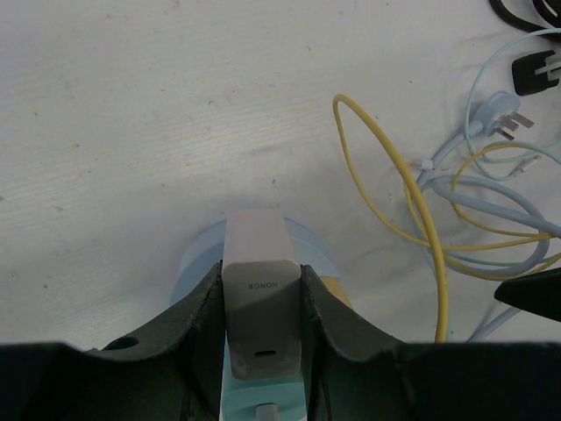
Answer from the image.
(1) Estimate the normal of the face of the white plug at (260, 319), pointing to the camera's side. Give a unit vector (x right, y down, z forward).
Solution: (0.09, 0.36, -0.93)
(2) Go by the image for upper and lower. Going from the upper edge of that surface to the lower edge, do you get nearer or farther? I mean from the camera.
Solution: Farther
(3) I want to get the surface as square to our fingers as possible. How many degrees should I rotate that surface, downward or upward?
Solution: Turn it down by 27°
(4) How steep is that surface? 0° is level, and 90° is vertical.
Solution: 22°
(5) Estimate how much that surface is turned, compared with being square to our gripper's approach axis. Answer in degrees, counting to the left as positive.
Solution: -6
